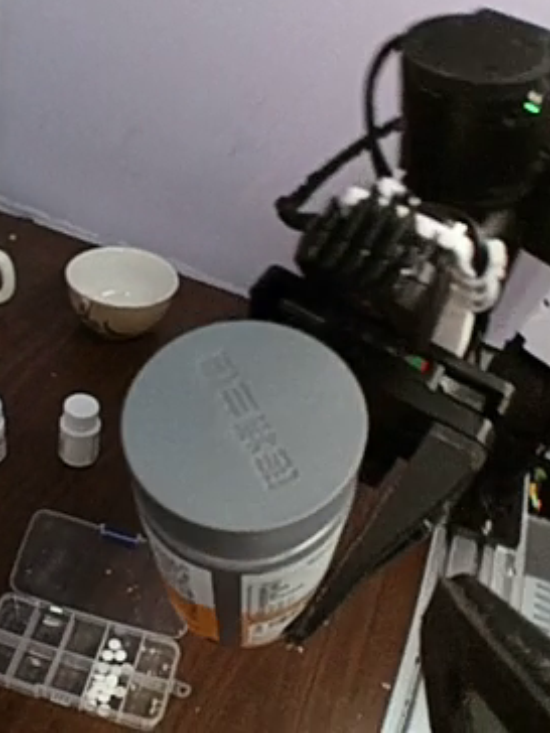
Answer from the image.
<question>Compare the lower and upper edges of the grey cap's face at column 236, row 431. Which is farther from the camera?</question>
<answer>upper</answer>
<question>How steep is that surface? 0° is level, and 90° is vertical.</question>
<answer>24°</answer>
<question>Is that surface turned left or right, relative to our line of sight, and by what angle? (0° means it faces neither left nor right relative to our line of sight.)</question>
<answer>3° left</answer>
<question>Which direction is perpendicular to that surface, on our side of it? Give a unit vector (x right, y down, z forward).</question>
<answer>(0.00, -0.52, -0.86)</answer>
